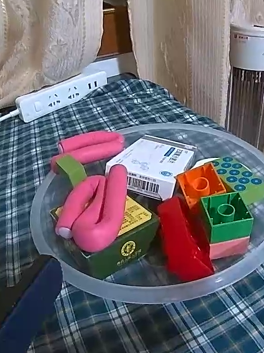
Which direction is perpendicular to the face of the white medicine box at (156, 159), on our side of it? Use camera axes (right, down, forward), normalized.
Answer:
(0.10, -0.89, -0.45)
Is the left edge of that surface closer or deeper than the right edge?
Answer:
closer
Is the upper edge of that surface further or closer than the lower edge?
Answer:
further
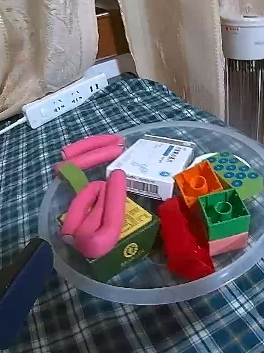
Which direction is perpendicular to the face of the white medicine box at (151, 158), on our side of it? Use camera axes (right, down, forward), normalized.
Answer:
(0.01, -0.88, -0.48)
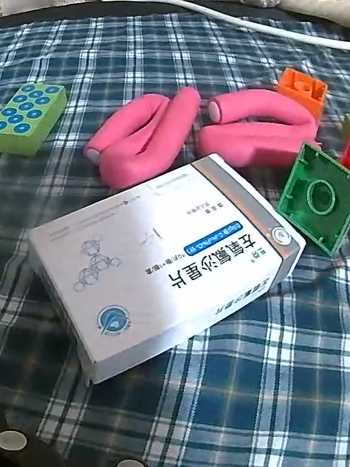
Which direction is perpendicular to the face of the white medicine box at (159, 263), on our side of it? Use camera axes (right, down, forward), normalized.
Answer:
(0.10, -0.68, -0.73)
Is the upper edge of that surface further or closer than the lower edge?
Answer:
further
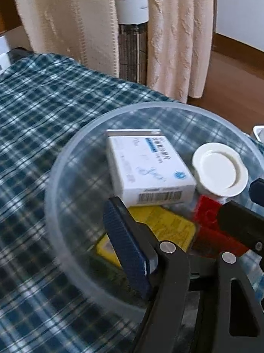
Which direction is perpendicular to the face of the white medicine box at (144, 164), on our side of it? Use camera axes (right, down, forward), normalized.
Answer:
(0.14, -0.80, -0.59)
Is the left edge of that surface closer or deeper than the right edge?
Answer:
closer
